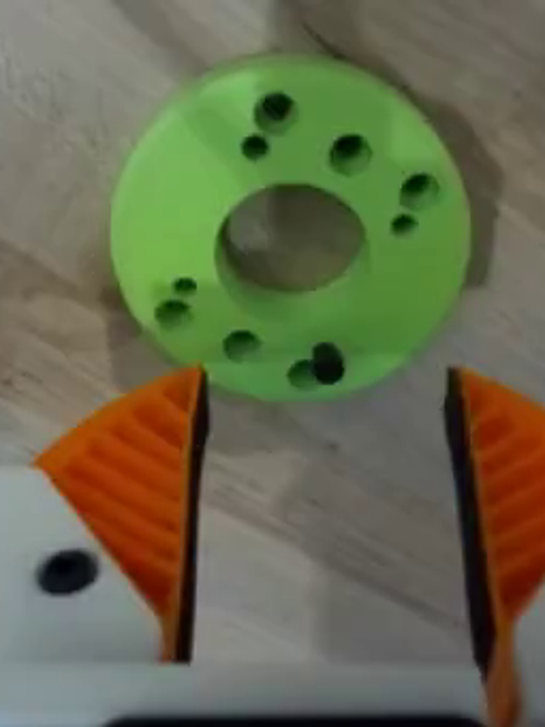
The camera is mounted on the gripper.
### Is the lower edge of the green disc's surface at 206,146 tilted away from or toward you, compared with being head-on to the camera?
Away.

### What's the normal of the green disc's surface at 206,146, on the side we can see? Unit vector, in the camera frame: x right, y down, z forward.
[0.00, 0.52, -0.85]

